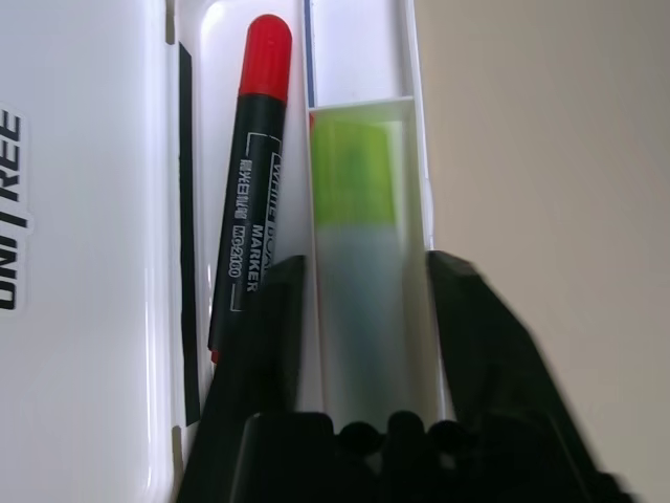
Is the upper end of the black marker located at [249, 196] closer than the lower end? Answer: Nope
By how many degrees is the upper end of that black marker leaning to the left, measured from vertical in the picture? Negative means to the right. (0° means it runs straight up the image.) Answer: -8
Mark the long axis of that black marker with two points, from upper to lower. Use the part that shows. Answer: [274, 16] and [227, 362]
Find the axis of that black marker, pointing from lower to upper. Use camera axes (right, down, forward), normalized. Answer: x=0.11, y=-0.99, z=0.10
